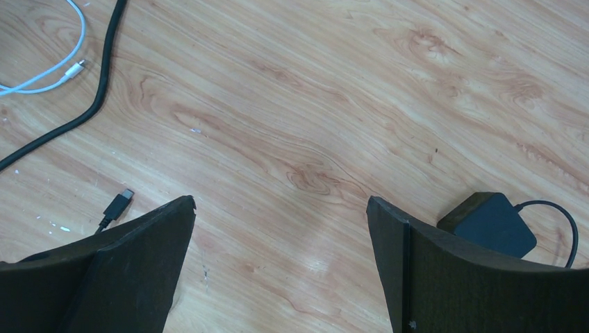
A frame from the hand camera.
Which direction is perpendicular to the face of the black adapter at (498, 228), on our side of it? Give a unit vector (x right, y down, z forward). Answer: [0.07, -0.06, -1.00]
